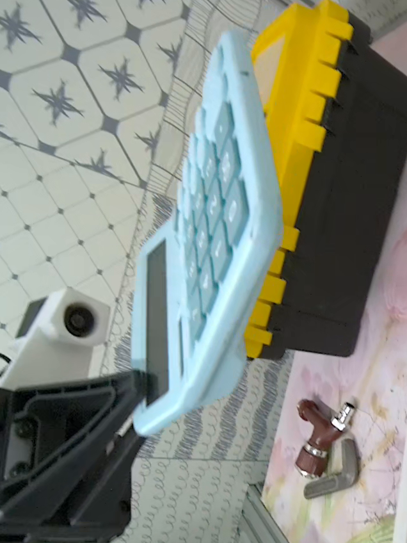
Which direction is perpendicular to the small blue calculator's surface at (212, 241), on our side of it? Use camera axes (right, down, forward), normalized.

(-0.96, -0.14, -0.26)

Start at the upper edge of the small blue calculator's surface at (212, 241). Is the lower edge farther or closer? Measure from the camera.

closer

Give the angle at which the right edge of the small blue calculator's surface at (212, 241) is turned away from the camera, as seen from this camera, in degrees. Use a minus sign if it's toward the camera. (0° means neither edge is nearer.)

-74

